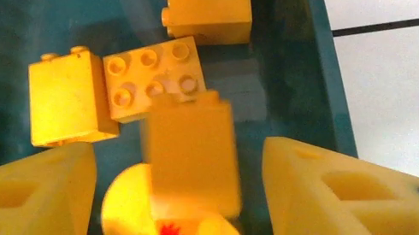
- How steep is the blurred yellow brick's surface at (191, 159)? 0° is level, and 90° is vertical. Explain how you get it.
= Normal (right, down, forward): (-0.07, -0.05, -1.00)
Up: (-0.04, -0.11, -0.99)
Result: 4 degrees.
